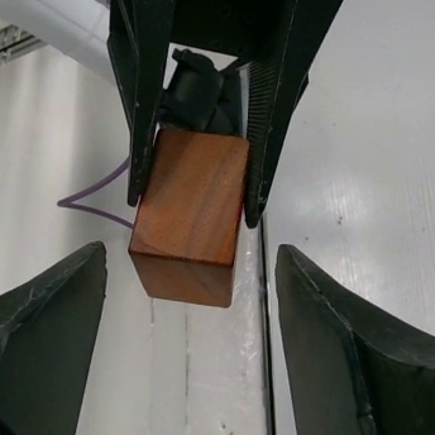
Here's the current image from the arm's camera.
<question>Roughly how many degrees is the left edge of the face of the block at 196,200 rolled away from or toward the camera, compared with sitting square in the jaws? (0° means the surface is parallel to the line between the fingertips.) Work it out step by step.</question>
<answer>Normal (right, down, forward): (-0.04, -0.37, -0.93)
Line between the fingertips: (1.00, 0.00, 0.01)
Result: away by 3 deg</answer>
